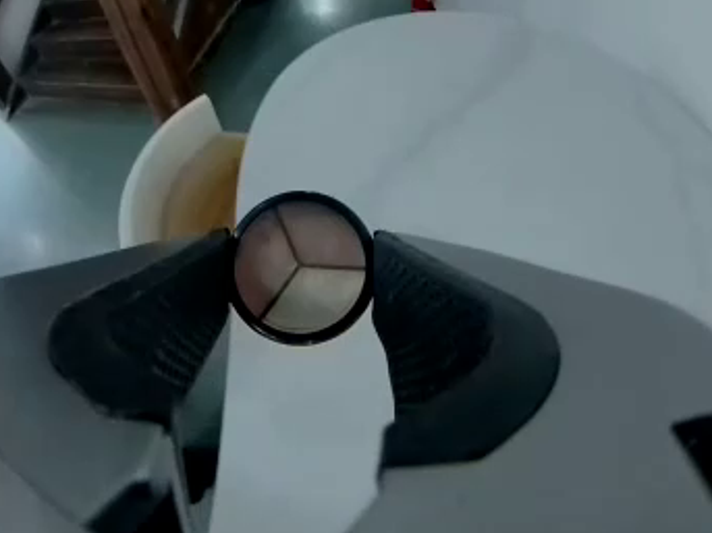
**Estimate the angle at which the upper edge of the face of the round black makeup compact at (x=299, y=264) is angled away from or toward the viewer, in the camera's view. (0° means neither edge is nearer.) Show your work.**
Normal (right, down, forward): (0.23, -0.01, -0.97)
Result: 0 degrees.

